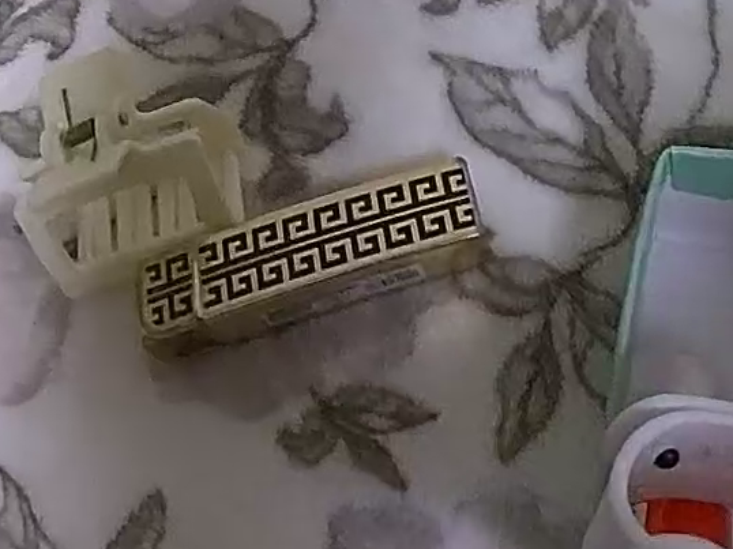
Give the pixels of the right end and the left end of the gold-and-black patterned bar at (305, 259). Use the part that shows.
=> (476, 201) and (139, 324)
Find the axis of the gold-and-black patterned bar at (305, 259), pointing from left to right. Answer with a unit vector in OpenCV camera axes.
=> x=0.95, y=-0.31, z=-0.10
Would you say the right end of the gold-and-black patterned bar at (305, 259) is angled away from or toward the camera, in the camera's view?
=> Toward
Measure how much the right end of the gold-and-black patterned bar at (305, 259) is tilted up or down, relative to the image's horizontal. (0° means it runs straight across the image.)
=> Up by 20 deg
